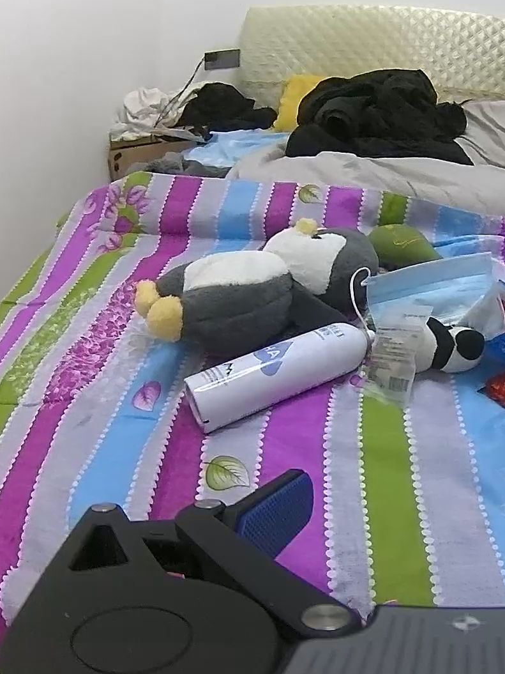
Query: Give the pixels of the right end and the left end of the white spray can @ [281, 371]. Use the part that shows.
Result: [373, 335] and [191, 409]
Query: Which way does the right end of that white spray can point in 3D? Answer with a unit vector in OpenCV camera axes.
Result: (0.89, -0.31, 0.33)
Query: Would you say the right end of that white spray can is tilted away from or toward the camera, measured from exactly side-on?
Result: Away
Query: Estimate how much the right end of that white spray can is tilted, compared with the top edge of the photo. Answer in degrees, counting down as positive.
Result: -22
